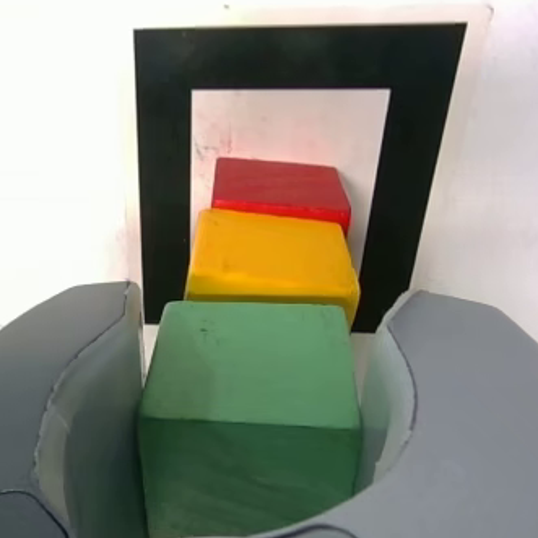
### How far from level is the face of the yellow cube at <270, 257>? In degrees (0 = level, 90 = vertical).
86 degrees.

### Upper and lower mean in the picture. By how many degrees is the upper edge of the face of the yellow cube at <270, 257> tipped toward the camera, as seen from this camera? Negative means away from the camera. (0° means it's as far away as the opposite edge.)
-61

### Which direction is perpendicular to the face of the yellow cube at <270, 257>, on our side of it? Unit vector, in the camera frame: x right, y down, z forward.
x=0.14, y=-0.86, z=-0.50

